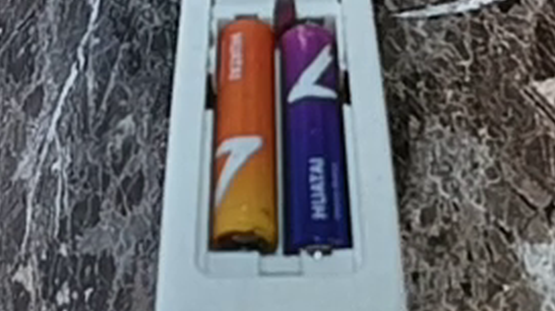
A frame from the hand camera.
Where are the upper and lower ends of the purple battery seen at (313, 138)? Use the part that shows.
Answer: (304, 23) and (320, 253)
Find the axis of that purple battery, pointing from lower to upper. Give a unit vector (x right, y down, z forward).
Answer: [-0.03, -0.87, 0.50]
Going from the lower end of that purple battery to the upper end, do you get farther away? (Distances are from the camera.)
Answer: yes
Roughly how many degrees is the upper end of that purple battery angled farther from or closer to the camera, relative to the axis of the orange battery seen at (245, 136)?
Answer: 1° closer
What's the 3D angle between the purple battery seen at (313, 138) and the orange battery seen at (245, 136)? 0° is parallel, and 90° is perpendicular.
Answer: 1°
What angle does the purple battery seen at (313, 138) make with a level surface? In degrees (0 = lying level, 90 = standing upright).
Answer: 14°
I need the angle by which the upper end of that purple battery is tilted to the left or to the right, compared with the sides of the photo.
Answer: 4° left
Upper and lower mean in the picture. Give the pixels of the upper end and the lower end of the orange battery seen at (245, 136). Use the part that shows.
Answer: (244, 19) and (246, 253)
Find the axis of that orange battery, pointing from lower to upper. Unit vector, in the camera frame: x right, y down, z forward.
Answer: [-0.03, -0.86, 0.51]
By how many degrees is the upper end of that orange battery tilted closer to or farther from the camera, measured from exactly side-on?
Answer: 33° farther
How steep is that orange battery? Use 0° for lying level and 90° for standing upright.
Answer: 15°
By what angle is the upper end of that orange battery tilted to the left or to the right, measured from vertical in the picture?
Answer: 0°
